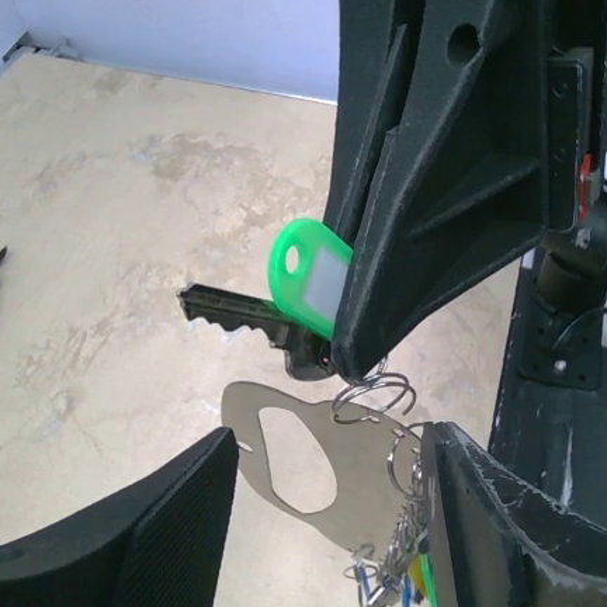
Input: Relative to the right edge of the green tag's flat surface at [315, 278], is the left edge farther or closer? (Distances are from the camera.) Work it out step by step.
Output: Normal (right, down, forward): [0.77, 0.13, -0.63]
Result: closer
